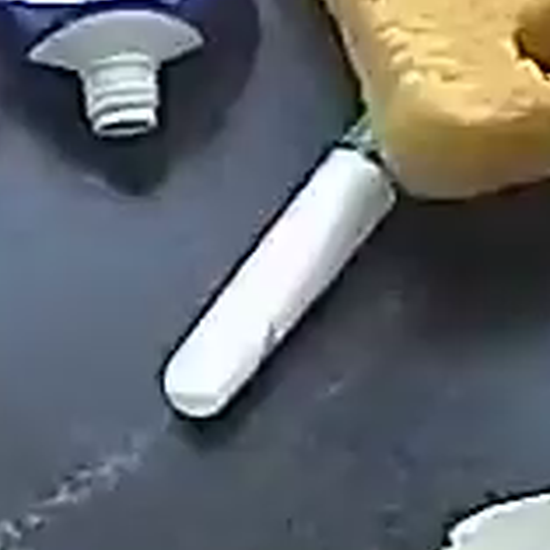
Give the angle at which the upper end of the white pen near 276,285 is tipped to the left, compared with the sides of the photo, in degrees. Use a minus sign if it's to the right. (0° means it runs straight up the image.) -38
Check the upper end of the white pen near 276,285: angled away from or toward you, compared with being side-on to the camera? Away from me.
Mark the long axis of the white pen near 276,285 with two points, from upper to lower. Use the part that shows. 376,156 and 175,413
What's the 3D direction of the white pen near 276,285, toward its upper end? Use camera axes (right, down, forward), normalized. [0.59, -0.76, 0.27]
